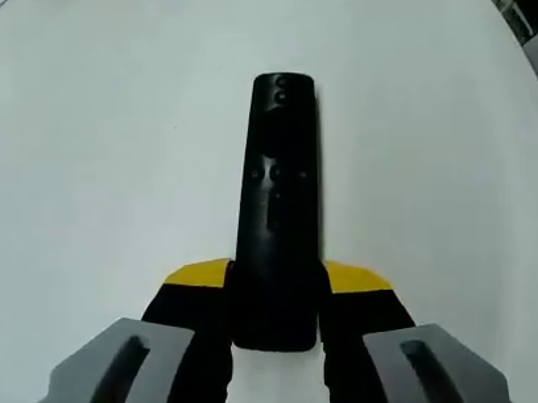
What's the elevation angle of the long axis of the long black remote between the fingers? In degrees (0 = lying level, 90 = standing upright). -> 4 degrees
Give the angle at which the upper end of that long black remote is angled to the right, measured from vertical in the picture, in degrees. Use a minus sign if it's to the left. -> 3
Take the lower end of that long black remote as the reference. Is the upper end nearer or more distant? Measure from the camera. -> more distant
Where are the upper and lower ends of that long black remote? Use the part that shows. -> (x=287, y=73) and (x=272, y=351)
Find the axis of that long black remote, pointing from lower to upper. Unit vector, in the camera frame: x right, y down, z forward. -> [0.07, -0.97, 0.22]
